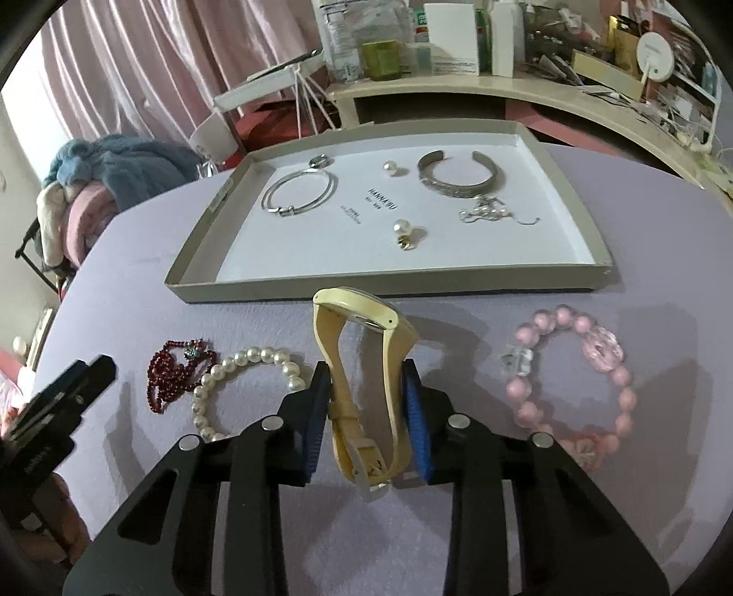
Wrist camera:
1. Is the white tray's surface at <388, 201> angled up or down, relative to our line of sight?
up
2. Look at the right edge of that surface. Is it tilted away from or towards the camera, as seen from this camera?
towards
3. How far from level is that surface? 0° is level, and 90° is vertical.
0 degrees
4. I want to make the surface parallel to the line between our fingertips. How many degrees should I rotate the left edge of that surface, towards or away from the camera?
turn it towards the camera by 12 degrees
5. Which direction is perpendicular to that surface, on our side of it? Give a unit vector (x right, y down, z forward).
[-0.20, -0.54, -0.82]
